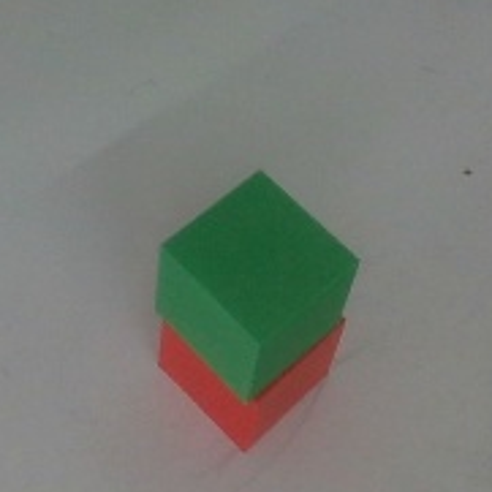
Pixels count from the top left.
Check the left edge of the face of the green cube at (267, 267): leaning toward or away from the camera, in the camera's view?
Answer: toward
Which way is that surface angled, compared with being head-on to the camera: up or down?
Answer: up
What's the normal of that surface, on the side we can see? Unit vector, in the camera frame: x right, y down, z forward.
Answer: [0.15, -0.31, -0.94]
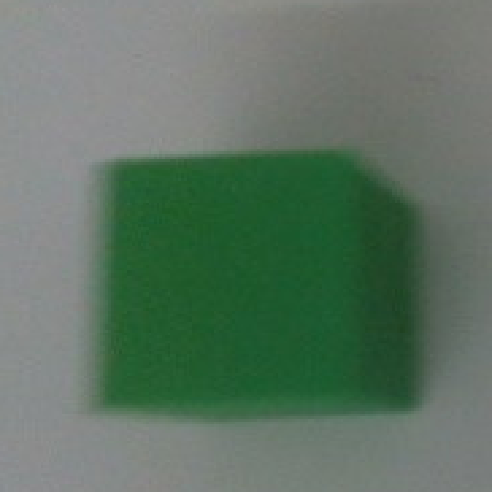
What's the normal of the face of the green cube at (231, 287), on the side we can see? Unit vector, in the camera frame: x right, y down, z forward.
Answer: [-0.39, -0.22, -0.89]
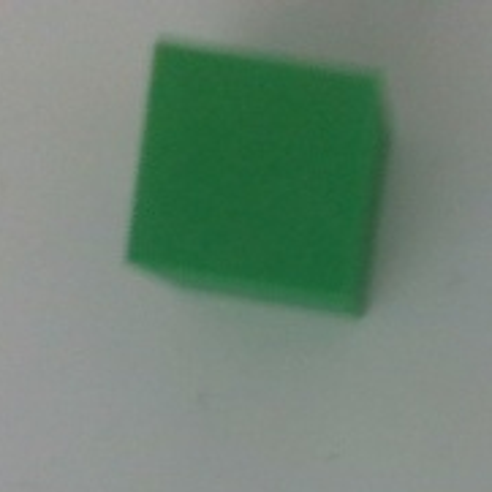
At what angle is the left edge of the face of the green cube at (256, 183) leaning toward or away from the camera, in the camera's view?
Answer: away by 10 deg
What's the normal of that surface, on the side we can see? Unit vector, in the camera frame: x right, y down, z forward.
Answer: [-0.18, -0.18, -0.97]
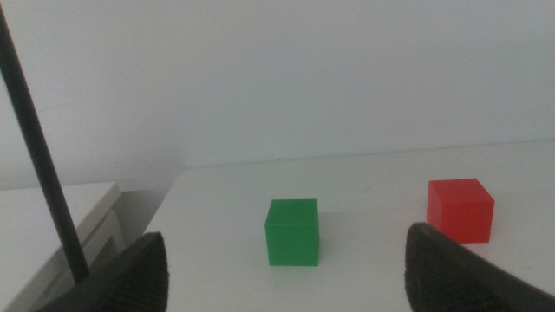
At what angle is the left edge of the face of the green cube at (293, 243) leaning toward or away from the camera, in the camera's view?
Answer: away by 6 deg
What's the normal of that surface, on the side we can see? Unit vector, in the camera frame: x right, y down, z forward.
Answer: [-0.11, 0.46, -0.88]
